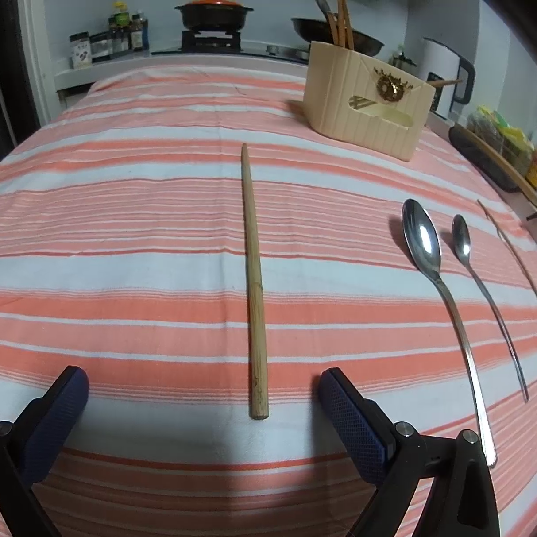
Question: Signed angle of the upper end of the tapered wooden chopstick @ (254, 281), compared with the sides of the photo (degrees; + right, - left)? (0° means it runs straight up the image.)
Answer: -3

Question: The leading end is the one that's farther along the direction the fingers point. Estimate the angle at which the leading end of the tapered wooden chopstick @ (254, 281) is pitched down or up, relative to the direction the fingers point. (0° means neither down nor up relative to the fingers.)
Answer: 39° up

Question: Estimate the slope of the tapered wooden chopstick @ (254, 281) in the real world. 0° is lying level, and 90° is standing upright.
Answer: 0°

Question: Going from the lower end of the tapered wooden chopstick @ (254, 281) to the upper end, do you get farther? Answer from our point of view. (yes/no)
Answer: yes

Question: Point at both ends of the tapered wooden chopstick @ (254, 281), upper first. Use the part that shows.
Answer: (242, 143) and (257, 419)

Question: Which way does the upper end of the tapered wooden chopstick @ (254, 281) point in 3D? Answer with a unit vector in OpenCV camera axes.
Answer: x=-0.08, y=-0.76, z=0.65

